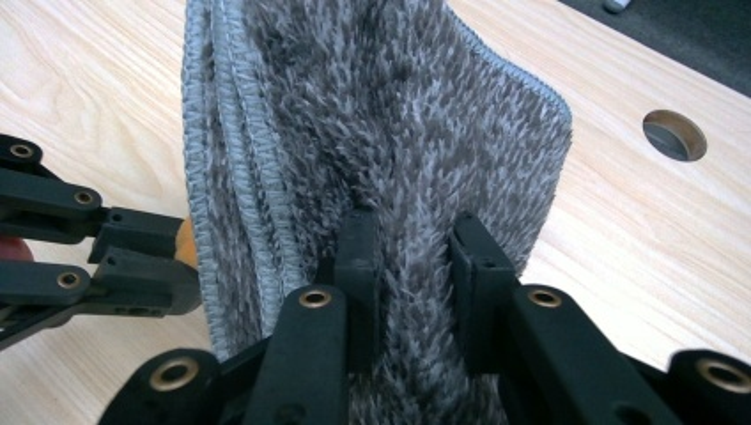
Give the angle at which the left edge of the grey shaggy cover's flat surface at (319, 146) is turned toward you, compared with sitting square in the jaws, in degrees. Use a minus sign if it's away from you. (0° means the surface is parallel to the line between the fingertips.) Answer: 0
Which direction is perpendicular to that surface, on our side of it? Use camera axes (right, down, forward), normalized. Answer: x=0.01, y=0.03, z=-1.00
